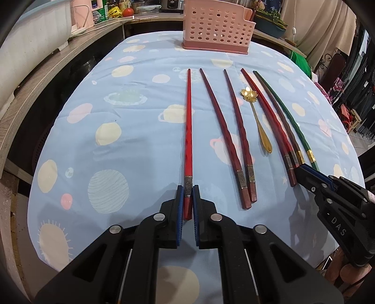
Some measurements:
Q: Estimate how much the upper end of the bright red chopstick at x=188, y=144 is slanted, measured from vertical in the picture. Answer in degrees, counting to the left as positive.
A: 0
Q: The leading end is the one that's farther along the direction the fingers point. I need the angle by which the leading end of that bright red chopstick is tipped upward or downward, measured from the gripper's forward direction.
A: 45° upward
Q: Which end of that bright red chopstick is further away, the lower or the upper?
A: the upper end
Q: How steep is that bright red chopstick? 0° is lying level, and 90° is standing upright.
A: 0°
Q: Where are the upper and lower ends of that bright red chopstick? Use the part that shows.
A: x=189, y=69 and x=188, y=220
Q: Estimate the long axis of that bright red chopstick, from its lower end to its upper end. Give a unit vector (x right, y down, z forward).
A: x=0.01, y=-0.87, z=0.49
